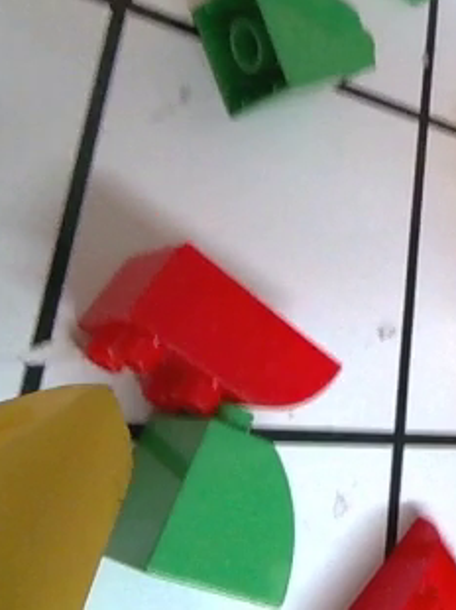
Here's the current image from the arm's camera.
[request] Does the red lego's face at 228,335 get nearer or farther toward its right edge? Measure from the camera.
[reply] farther
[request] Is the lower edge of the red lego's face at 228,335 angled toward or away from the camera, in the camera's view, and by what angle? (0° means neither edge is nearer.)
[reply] 2 degrees toward the camera
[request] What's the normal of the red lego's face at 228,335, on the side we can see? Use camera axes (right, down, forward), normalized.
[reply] (0.42, -0.06, -0.90)
